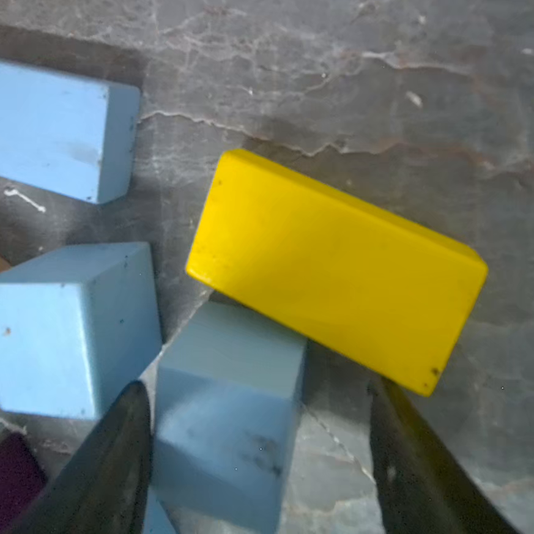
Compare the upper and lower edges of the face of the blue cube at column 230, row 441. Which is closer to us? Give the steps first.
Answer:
Normal (right, down, forward): [-0.13, 0.32, -0.94]
Result: upper
